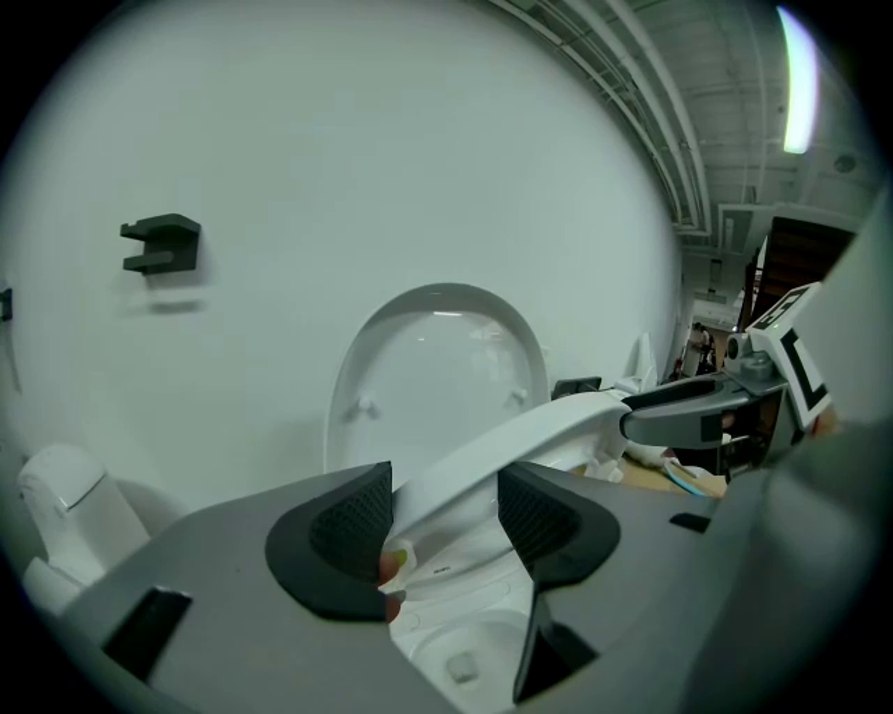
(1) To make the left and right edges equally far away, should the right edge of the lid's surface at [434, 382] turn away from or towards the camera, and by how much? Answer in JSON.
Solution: {"turn": "towards", "degrees": 20}
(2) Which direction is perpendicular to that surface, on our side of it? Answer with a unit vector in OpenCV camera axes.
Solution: [0.40, 0.07, -0.92]
